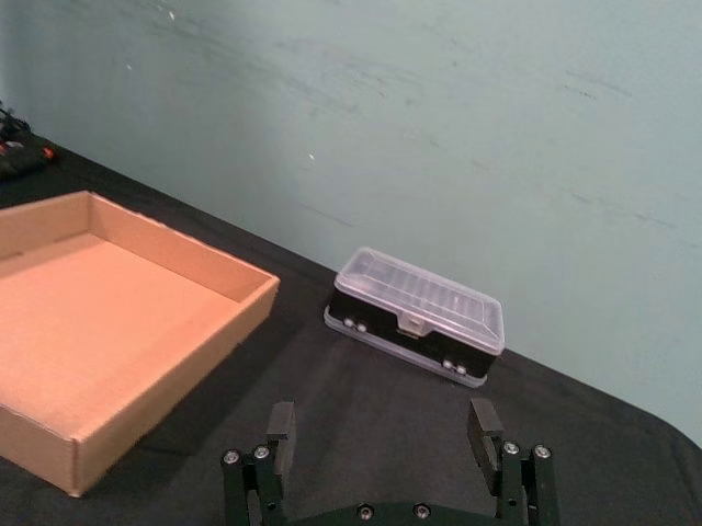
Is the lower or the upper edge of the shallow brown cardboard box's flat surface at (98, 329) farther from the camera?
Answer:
Upper
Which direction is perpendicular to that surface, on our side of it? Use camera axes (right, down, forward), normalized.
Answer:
[0.30, -0.85, -0.42]
